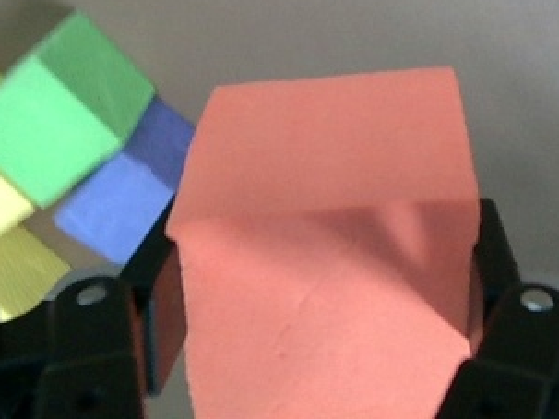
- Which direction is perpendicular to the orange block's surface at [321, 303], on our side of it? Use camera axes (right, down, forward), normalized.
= x=-0.08, y=0.55, z=-0.83
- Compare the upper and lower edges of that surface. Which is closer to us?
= Upper
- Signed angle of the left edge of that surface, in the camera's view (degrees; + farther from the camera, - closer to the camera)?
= 2
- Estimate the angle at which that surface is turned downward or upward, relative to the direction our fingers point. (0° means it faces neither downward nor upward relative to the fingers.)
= 11° down
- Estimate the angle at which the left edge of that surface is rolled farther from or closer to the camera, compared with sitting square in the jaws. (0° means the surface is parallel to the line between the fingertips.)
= 2° closer
